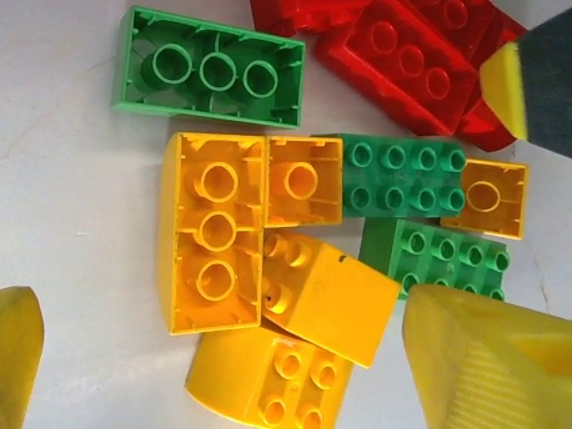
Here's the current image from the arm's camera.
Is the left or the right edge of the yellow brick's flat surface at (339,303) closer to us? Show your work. Normal (right, down, forward): x=0.49, y=0.12, z=-0.86
Result: left
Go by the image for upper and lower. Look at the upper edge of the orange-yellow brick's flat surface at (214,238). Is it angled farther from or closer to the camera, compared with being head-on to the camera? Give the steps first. Normal (right, down, forward): x=0.47, y=0.08, z=-0.88
Result: closer
